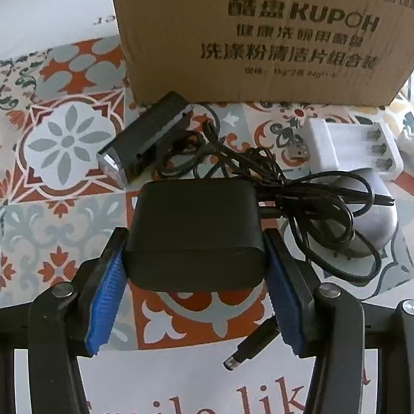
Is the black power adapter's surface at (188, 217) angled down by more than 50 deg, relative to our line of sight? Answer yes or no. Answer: No.
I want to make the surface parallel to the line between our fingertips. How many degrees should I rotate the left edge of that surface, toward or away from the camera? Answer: Turn it toward the camera by 5 deg.
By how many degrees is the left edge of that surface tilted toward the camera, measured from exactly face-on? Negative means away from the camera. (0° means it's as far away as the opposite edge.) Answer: -6
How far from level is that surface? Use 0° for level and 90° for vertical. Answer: 17 deg.
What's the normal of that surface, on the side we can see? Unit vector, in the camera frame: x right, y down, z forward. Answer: x=-0.04, y=-0.65, z=-0.76
